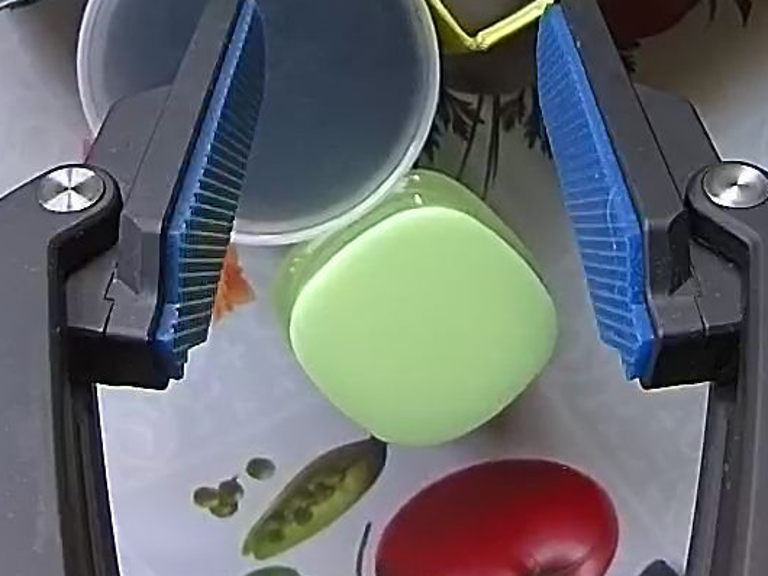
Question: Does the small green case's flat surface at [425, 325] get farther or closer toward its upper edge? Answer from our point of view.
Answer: Closer

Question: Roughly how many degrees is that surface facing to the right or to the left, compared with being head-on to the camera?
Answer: Right by 7 deg

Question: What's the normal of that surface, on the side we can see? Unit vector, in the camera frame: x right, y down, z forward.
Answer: [0.07, 0.23, -0.97]

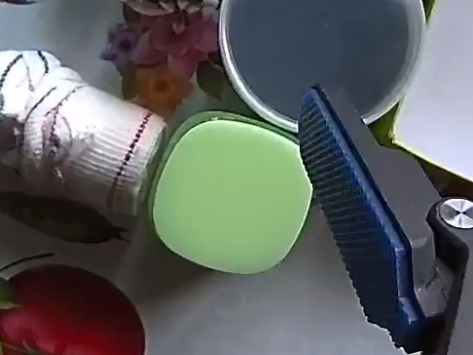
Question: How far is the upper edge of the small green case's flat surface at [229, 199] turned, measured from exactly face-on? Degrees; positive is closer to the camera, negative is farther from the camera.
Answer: 6

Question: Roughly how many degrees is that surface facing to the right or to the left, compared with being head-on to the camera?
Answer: Right by 1 deg

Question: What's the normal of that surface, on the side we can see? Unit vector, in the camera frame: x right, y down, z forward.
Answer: [0.04, 0.06, -1.00]

